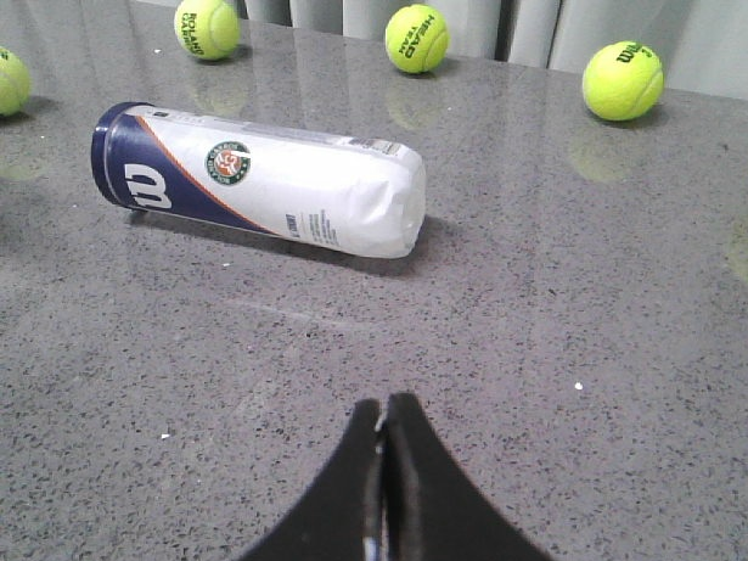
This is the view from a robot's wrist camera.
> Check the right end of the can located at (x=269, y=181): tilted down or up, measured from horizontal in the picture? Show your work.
Ends: right (x=425, y=207); left (x=91, y=150)
Result: Down.
